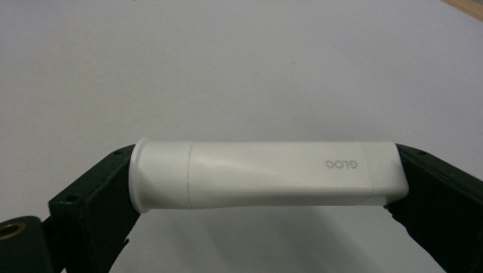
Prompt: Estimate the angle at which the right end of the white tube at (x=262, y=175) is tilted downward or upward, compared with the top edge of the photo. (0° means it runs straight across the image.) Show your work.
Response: Ends: right (x=405, y=174); left (x=129, y=175)
Result: 0 degrees

